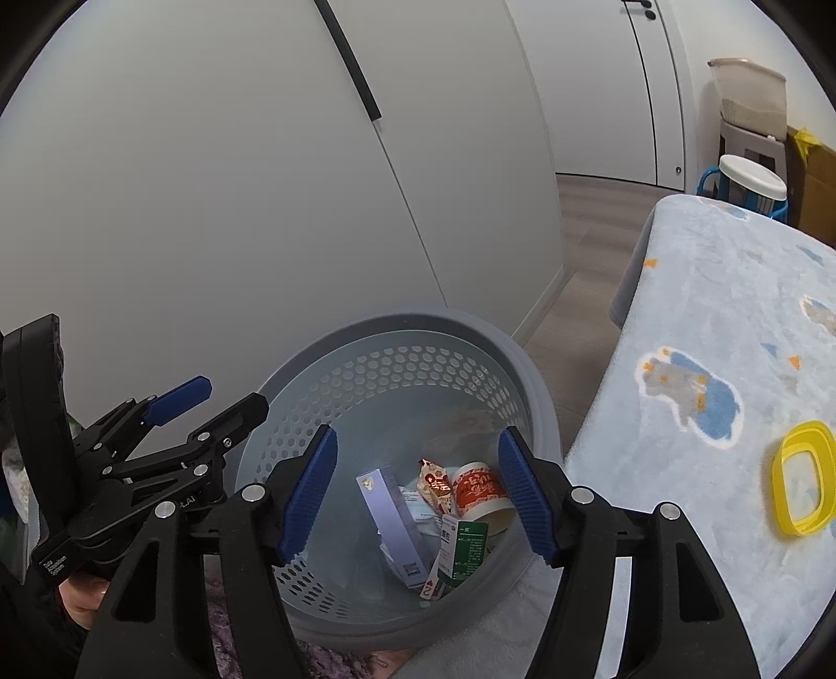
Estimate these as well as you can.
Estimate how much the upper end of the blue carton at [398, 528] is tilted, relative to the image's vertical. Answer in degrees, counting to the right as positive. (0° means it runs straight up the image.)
-22
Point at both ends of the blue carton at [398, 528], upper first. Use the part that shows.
[375, 469] and [422, 586]
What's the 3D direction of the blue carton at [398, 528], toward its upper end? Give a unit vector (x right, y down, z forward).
x=-0.35, y=-0.88, z=0.32
